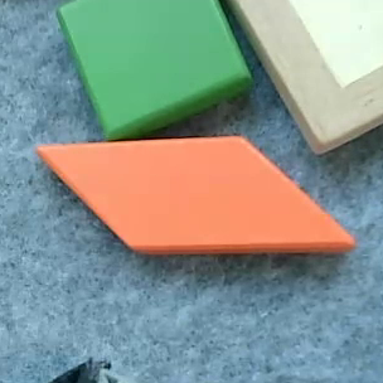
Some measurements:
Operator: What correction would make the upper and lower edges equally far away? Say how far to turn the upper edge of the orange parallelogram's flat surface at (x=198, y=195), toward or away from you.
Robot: Turn it 12 degrees toward me.
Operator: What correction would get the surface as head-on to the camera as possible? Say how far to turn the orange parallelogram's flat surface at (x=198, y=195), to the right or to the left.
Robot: Turn it 6 degrees to the right.
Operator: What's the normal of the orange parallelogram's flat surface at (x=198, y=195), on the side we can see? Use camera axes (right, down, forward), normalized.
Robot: (-0.12, -0.22, -0.97)
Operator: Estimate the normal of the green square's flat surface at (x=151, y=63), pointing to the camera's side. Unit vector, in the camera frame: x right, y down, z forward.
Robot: (-0.12, -0.19, -0.97)
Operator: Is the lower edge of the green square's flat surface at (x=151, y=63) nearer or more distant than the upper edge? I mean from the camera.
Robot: Nearer.
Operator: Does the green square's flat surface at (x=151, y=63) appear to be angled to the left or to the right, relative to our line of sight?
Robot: To the left.
